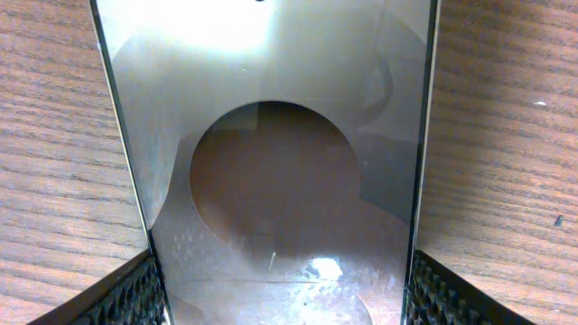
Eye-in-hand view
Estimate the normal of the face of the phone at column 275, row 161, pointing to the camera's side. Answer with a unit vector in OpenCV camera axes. x=-0.03, y=0.33, z=-0.94
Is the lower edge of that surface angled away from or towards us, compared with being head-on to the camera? Away from us
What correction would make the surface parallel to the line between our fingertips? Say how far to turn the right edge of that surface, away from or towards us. Turn it away from us by 1°
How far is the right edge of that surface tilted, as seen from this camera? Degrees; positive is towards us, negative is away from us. 4
